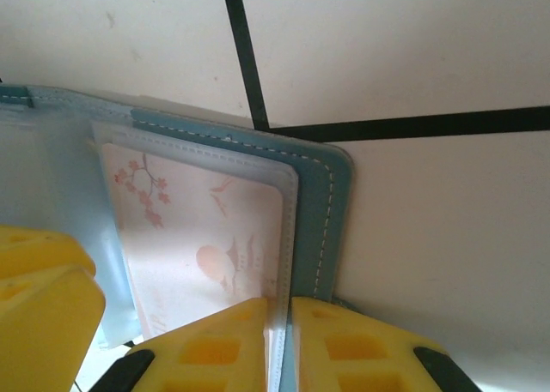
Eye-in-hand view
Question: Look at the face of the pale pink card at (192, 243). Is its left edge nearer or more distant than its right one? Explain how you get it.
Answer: Normal (right, down, forward): [-0.40, 0.41, -0.82]
Result: More distant.

